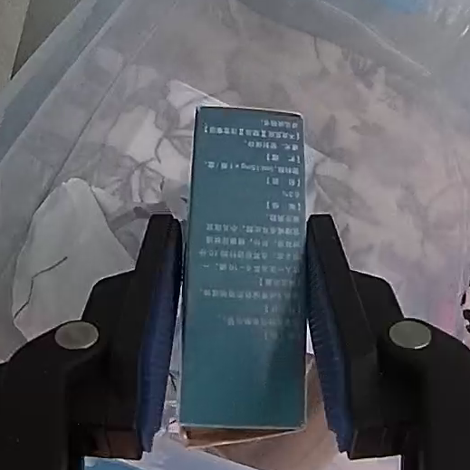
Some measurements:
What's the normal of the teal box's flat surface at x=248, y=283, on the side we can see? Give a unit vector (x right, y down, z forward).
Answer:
(0.08, -0.23, -0.97)
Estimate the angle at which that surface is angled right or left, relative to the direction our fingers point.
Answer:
Right by 5°.
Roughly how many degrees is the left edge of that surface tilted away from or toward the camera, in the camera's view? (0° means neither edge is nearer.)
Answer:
Toward by 6°.
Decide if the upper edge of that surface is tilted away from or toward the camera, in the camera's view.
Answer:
Away.
